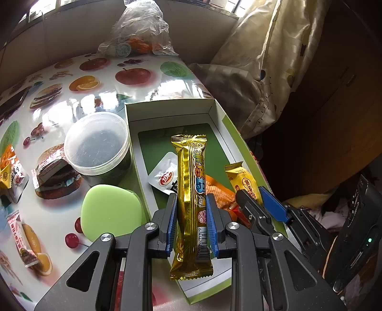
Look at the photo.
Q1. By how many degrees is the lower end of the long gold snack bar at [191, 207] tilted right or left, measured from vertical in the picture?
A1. Left by 1 degree.

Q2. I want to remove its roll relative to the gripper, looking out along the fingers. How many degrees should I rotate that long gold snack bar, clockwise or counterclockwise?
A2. Turn it counterclockwise by 1 degree.

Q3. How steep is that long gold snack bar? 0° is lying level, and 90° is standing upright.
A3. 7 degrees.

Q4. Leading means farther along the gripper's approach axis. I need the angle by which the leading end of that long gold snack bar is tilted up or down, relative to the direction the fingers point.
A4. Up by 52 degrees.

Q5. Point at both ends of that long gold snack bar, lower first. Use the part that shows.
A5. [190, 279] and [191, 134]

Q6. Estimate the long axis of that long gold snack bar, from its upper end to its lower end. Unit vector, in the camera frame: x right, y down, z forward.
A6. x=-0.01, y=0.91, z=-0.42

